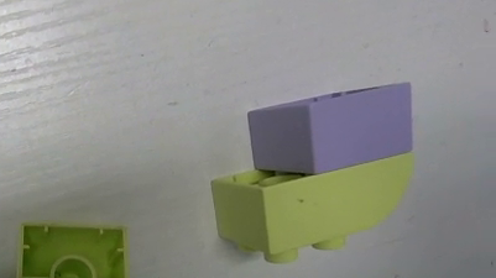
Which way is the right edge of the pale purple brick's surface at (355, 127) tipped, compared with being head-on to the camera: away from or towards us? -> away
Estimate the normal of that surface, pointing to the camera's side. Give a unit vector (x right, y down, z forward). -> x=0.46, y=-0.05, z=-0.89
